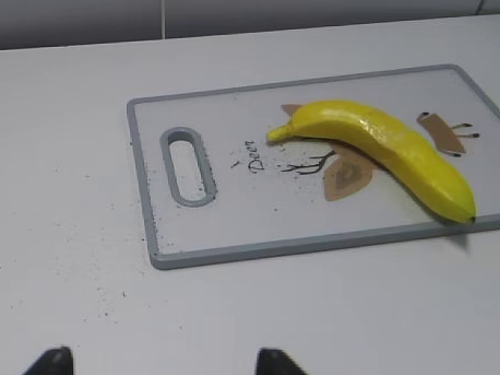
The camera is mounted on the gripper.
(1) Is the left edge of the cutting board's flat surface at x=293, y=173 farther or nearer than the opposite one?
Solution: nearer
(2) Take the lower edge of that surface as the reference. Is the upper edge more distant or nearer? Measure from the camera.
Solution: more distant
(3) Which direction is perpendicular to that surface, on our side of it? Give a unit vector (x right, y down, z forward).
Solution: (0.09, -0.72, -0.69)
